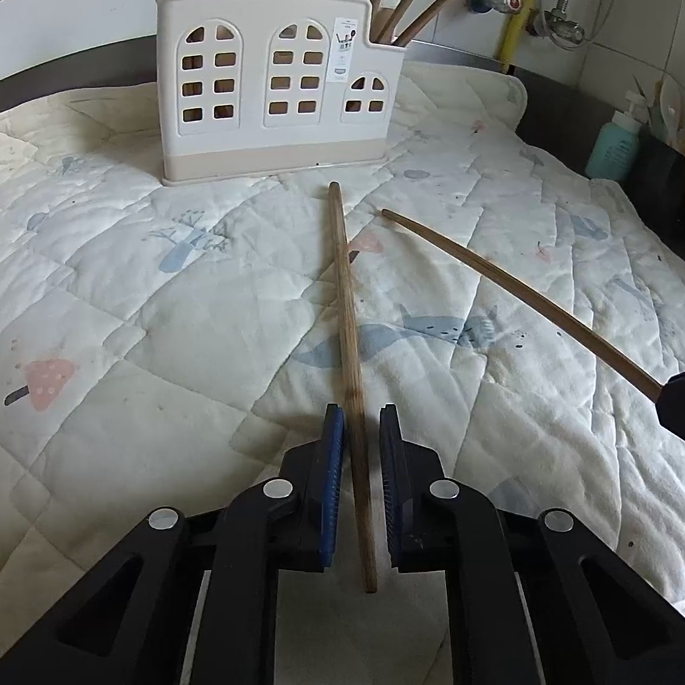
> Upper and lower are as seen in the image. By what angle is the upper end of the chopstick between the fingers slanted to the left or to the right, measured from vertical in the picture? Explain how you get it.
Ends: upper (336, 181); lower (372, 592)
Result: 5 deg to the left
